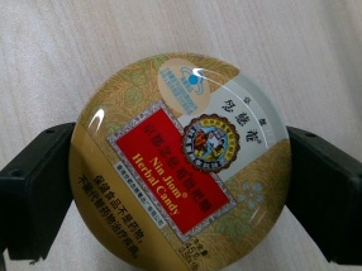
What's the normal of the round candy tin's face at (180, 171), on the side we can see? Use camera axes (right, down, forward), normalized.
[0.13, 0.07, -0.99]

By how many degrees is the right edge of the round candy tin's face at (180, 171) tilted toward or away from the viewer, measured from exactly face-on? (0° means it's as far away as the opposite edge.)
7° away from the viewer.

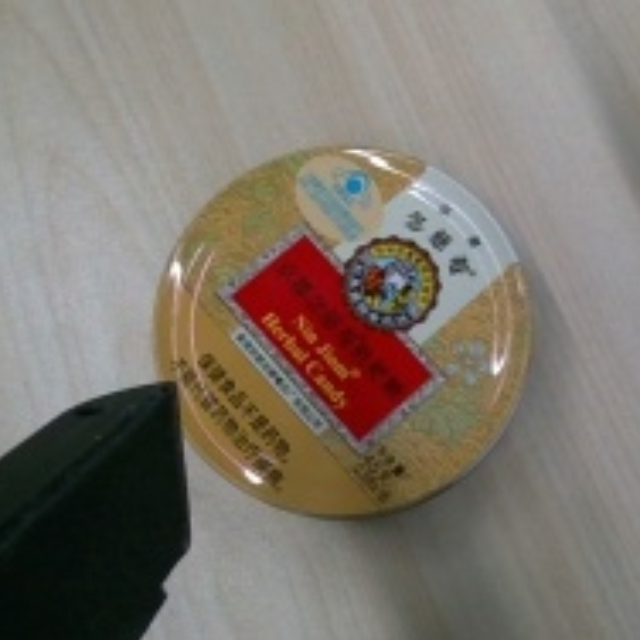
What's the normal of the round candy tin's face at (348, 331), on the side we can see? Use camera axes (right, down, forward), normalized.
[-0.13, -0.22, -0.97]

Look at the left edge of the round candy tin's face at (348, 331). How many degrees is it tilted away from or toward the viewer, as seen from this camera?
6° away from the viewer.

